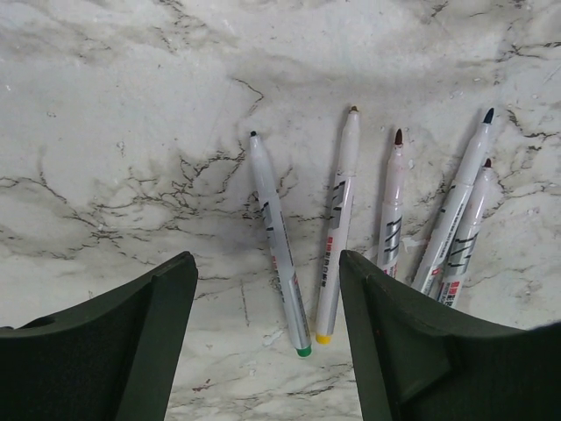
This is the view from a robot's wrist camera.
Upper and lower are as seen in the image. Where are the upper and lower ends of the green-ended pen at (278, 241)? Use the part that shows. (253, 131) and (305, 356)
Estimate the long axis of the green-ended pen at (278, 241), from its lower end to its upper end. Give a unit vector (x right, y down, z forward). x=-0.20, y=-0.92, z=-0.34
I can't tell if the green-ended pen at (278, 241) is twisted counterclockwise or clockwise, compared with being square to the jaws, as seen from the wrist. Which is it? Counterclockwise
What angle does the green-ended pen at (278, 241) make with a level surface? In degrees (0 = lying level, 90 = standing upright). 2°
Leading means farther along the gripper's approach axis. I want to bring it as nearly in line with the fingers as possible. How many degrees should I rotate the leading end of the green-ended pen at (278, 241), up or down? Turn it down by 61°
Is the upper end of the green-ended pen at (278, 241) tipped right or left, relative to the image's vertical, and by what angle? Left by 13°
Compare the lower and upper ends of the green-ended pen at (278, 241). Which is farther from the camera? Lower
